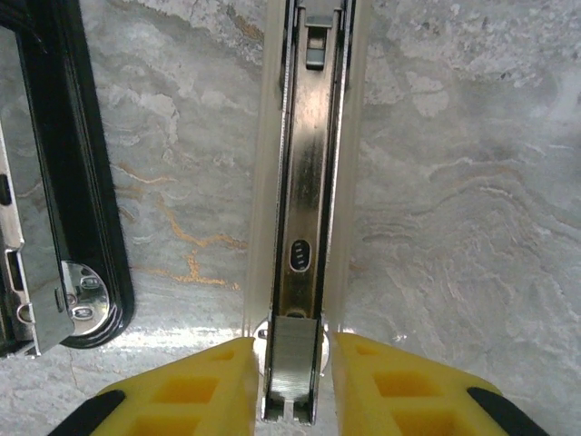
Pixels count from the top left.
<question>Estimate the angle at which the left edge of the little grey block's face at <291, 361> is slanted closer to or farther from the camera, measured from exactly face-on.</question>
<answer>3 deg farther</answer>
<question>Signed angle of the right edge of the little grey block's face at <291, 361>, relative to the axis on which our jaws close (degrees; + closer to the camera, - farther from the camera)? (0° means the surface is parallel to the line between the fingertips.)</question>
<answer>2</answer>
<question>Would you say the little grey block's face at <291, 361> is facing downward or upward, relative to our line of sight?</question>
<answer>Down</answer>
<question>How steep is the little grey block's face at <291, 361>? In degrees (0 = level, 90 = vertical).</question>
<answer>5 deg</answer>
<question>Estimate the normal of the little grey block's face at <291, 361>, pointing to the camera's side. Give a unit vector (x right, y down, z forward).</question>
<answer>(-0.05, 0.08, -1.00)</answer>
